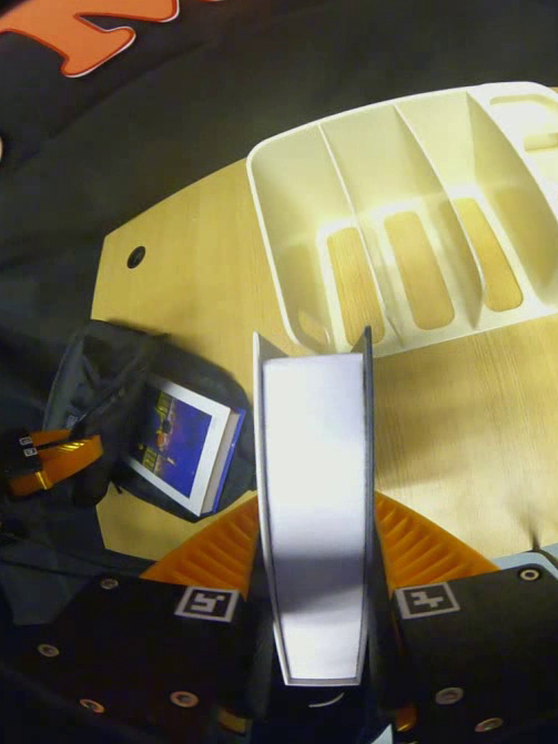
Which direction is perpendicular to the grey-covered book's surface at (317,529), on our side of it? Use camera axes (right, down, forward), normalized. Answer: (-0.12, -0.13, -0.98)
